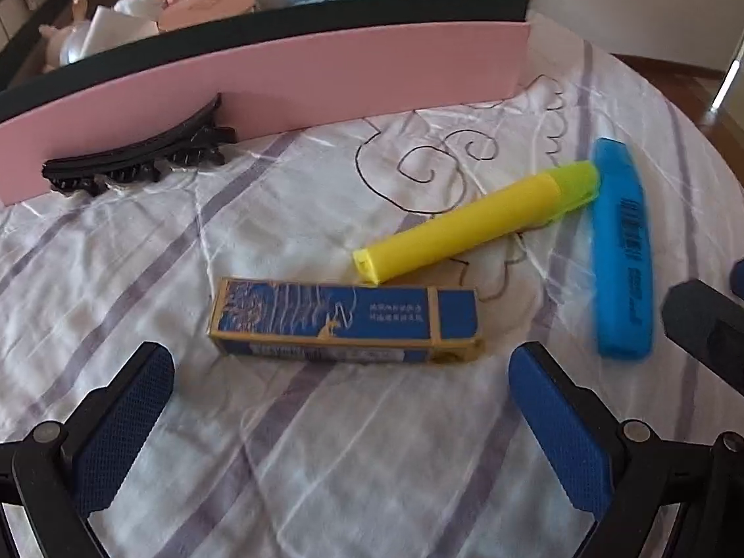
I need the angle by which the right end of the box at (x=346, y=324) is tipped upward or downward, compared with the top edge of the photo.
2 degrees down
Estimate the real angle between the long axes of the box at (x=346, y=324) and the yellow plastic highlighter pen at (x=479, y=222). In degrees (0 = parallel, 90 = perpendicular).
25 degrees
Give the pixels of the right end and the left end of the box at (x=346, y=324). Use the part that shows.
(x=482, y=326) and (x=210, y=315)
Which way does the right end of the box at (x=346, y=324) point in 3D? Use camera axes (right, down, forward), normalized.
(1.00, 0.04, 0.03)
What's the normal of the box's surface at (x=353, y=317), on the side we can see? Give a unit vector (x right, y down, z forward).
(0.04, -0.50, -0.87)
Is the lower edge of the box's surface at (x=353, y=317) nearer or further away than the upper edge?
nearer
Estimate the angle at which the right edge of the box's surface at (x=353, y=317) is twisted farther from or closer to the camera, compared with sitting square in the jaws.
3 degrees closer
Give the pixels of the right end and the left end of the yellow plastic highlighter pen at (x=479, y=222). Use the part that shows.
(x=597, y=171) and (x=357, y=271)
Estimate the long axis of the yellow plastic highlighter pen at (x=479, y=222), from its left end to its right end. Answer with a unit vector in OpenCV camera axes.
(0.91, -0.36, 0.20)
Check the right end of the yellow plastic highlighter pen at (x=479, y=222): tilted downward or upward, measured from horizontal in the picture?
up
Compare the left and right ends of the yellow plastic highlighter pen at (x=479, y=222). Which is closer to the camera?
left
